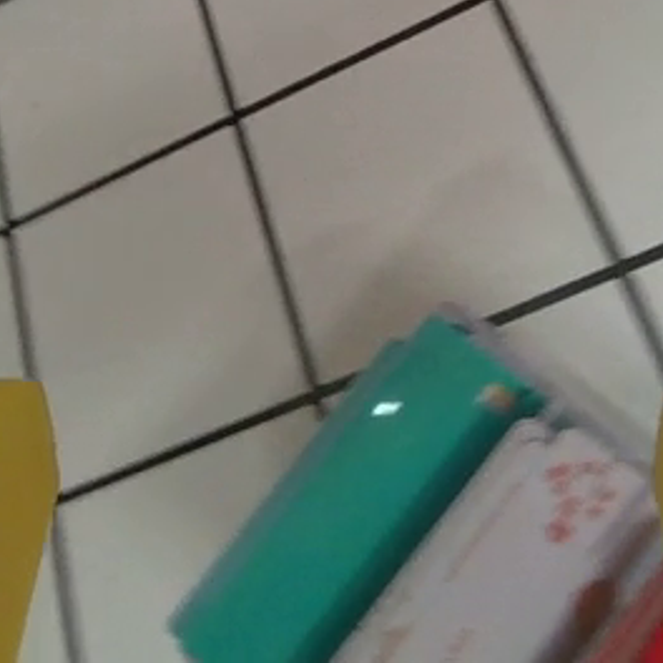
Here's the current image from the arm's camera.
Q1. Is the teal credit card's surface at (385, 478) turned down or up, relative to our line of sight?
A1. Down

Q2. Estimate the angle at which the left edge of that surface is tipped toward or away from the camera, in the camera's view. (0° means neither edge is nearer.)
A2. Away from the camera by 1 deg

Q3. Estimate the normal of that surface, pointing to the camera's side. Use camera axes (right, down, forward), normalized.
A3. (-0.07, 0.09, -0.99)

